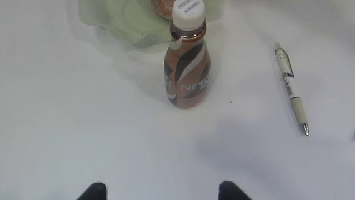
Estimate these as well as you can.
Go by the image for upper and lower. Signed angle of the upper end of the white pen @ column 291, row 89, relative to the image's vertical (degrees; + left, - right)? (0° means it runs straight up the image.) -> 17
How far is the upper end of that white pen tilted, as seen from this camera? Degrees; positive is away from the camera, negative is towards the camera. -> 27
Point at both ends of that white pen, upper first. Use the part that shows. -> column 277, row 43 and column 306, row 136
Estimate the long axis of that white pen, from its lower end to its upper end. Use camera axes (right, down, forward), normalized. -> [-0.11, -0.87, 0.48]
